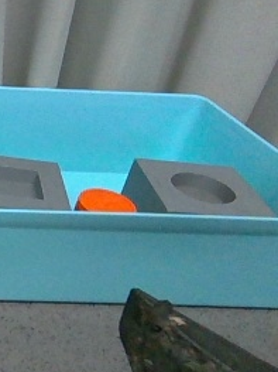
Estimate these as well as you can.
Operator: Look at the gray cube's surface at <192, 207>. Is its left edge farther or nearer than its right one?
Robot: Nearer
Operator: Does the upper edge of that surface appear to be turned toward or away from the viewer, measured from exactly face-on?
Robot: Away
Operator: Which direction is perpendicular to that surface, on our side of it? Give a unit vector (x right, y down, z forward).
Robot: (0.30, -0.83, -0.46)
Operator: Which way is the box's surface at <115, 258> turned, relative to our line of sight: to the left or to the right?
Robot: Right
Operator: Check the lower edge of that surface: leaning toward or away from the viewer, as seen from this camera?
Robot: Away
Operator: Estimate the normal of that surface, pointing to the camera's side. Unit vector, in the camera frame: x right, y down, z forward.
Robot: (0.37, 0.61, -0.70)
